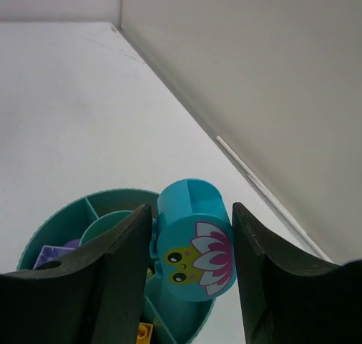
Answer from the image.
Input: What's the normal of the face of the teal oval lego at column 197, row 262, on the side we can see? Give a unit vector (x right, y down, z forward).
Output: [0.03, 0.43, -0.90]
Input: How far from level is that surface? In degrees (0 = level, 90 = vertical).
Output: 70 degrees
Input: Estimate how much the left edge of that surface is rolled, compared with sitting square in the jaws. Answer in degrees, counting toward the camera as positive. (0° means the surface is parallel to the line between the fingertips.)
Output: 6
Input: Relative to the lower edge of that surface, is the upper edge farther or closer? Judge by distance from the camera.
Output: closer
